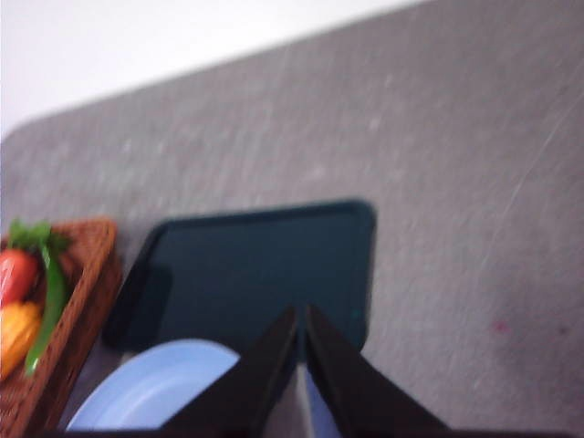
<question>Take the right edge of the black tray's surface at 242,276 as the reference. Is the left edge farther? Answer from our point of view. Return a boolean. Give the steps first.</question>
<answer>Normal (right, down, forward): x=-0.38, y=-0.60, z=-0.70
Result: True</answer>
